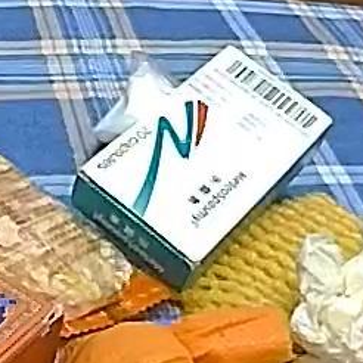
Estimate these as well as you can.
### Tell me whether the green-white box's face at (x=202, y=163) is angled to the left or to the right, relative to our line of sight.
To the right

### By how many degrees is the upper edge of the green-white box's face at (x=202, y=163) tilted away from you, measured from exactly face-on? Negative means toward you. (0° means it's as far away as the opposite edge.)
38

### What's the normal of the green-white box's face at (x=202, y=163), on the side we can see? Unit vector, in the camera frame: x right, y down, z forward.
[0.24, -0.58, -0.77]

